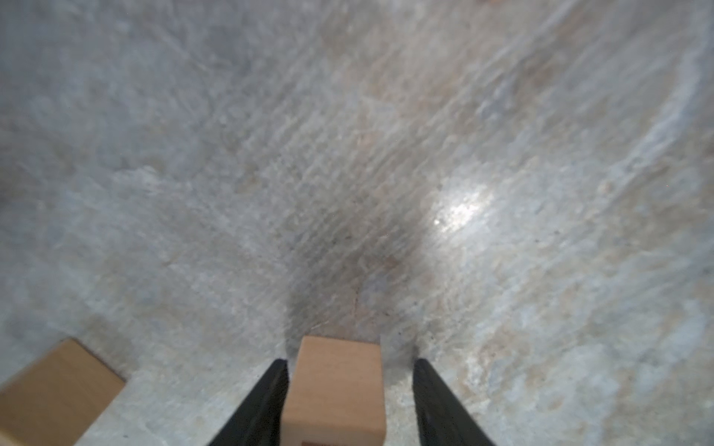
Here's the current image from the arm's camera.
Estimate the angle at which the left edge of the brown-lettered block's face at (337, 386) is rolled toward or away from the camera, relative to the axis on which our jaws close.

toward by 6°

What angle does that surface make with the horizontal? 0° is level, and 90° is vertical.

89°

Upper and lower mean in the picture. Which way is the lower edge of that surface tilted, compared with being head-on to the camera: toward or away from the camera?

toward

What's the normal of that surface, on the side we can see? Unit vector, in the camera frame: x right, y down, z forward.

(0.11, -0.91, -0.40)

